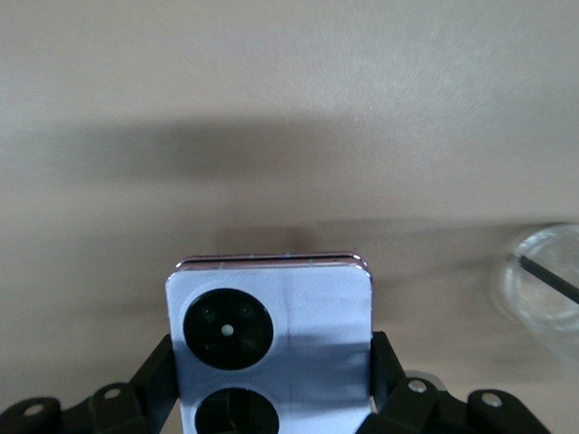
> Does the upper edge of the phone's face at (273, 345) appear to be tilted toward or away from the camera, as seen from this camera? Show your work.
Normal (right, down, forward): [0.01, 0.19, -0.98]
Result: Toward the camera.
